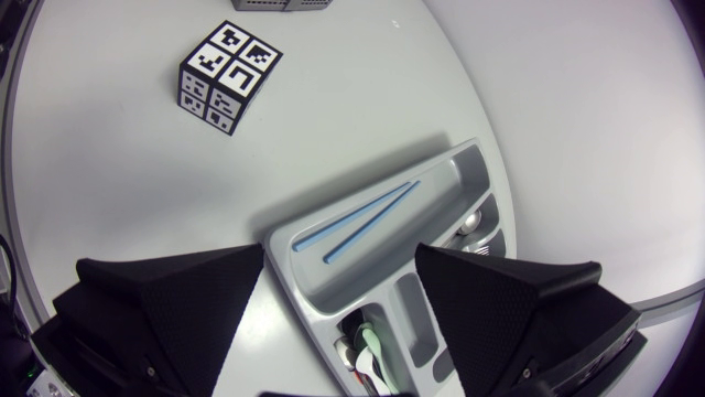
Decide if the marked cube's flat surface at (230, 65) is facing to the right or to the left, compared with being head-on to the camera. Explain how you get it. Normal (right, down, forward): (0.60, -0.15, -0.79)
Result: right
